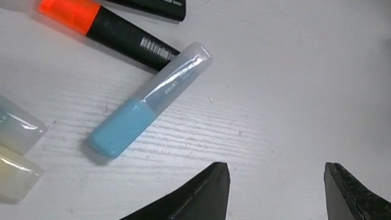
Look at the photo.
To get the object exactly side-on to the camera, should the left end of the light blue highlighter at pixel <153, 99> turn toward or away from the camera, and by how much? Turn it away from the camera by 22 degrees
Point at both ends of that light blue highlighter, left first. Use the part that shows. <96, 151> and <206, 50>
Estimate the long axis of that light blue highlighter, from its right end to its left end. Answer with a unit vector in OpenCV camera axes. x=-0.62, y=0.66, z=-0.42
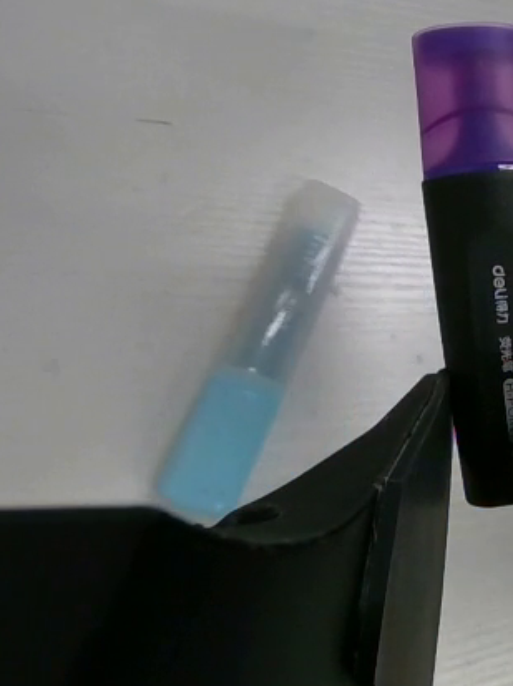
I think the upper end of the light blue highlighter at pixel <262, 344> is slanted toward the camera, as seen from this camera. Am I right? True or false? False
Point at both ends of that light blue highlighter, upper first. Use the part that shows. <332, 187> and <188, 515>
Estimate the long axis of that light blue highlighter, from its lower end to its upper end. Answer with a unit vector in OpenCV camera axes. x=0.36, y=-0.88, z=0.32
